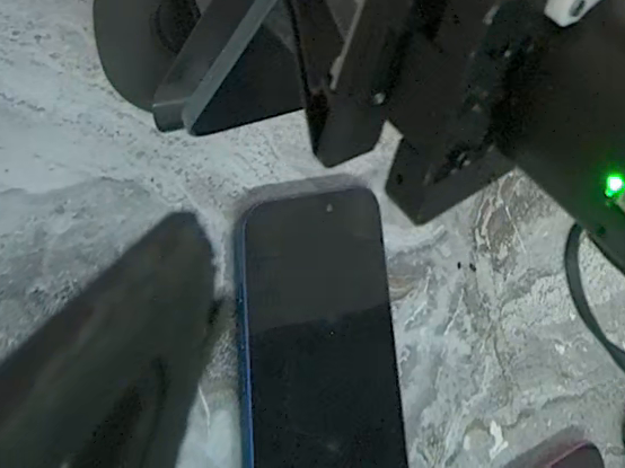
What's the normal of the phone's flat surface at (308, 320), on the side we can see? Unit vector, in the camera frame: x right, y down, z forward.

[0.45, -0.16, -0.88]

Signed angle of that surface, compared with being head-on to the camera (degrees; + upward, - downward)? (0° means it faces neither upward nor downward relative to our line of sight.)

6

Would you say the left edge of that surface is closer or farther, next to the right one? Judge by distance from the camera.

closer

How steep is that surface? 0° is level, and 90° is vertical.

2 degrees

